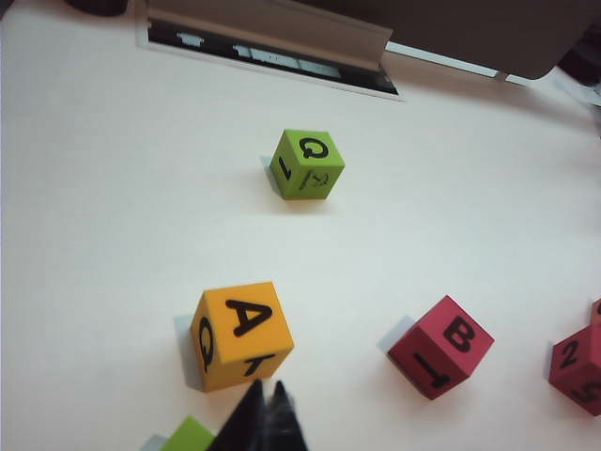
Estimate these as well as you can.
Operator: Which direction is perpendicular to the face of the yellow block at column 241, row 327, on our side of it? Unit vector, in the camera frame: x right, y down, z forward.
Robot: [0.35, -0.61, -0.71]
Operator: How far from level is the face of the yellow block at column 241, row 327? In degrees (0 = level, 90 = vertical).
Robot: 1°.
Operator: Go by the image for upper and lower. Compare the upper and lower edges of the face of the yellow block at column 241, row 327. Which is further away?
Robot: The upper edge.
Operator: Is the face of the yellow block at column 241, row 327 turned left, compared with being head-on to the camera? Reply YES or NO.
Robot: NO
